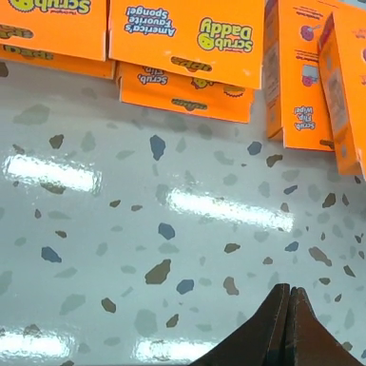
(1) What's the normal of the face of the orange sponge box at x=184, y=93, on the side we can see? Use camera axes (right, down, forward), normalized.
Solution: (0.12, -0.10, -0.99)
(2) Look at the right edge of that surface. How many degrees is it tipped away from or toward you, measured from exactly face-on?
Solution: Away by 8°
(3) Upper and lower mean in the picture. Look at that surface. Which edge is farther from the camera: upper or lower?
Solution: Upper
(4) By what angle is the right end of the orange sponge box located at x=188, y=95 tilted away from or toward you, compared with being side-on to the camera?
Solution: Away by 6°
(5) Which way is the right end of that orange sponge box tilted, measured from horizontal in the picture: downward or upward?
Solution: Down
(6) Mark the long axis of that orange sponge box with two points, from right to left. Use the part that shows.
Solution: x=252, y=108 and x=117, y=81
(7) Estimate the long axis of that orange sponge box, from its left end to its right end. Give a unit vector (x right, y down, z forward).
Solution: (0.99, 0.09, 0.11)
